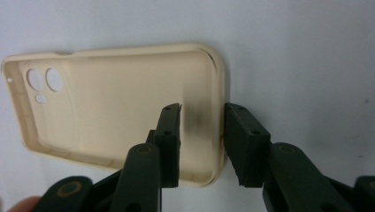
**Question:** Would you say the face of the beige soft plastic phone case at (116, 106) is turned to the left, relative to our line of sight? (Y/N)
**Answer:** Y

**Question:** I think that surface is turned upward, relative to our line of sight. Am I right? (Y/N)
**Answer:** N

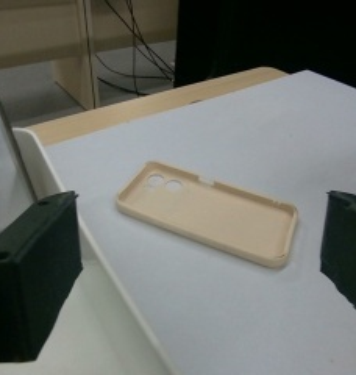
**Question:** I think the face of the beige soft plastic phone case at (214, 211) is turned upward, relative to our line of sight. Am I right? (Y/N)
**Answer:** Y

